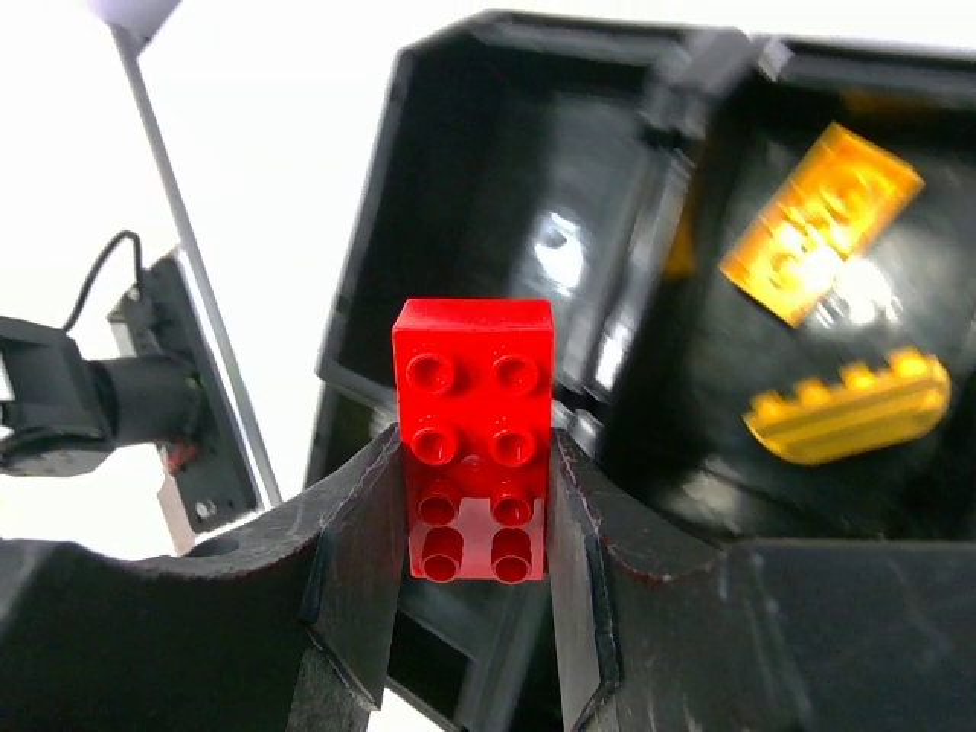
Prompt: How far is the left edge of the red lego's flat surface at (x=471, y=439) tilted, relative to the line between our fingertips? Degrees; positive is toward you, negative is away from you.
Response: -1

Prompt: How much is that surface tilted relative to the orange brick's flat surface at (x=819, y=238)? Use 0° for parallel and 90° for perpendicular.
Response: 35°.

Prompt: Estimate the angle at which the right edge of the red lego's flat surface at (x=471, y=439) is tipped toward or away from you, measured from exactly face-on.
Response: Toward by 5°.

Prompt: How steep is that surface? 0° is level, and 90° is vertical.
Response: 35°.

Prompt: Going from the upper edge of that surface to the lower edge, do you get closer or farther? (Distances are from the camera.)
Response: Farther.

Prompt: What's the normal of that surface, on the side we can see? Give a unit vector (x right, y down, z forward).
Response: [-0.05, 0.41, -0.91]

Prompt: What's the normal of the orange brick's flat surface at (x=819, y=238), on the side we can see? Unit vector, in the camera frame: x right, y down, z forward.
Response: [-0.55, 0.08, -0.83]

